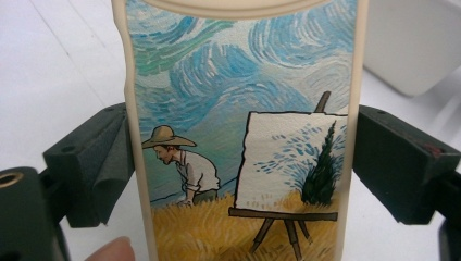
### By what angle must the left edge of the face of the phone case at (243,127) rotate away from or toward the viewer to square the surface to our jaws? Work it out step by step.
Normal (right, down, forward): x=0.05, y=0.24, z=-0.97
Line between the fingertips: x=1.00, y=0.00, z=0.00
Result: turn it 3 deg away from the viewer

